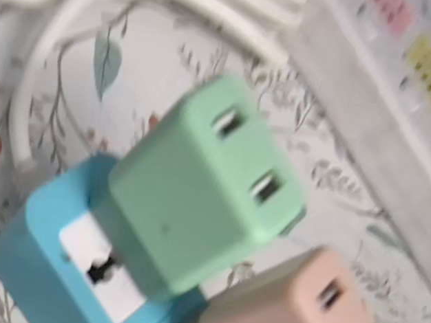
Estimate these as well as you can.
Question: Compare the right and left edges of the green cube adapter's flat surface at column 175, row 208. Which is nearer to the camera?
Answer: right

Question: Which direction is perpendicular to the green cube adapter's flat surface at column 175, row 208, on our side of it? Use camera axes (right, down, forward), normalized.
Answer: x=-0.47, y=0.32, z=-0.82

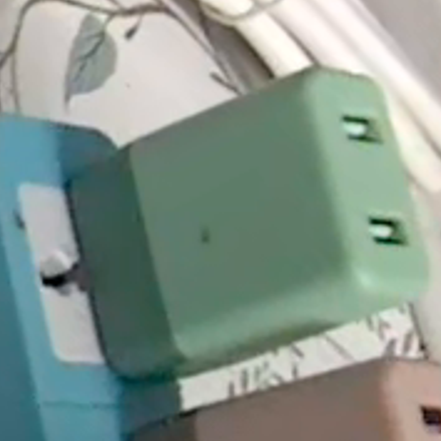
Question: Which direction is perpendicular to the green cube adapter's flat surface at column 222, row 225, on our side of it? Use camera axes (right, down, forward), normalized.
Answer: x=-0.47, y=-0.07, z=-0.88

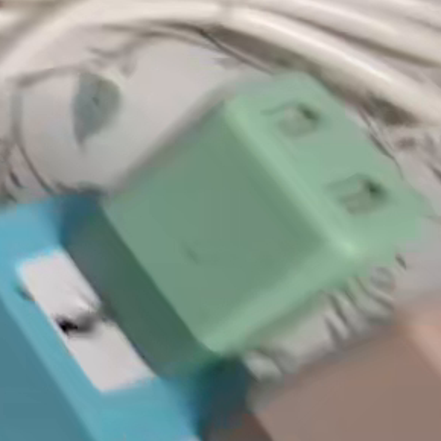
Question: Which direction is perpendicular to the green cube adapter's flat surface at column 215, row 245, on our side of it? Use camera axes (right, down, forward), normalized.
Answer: x=-0.53, y=0.20, z=-0.83

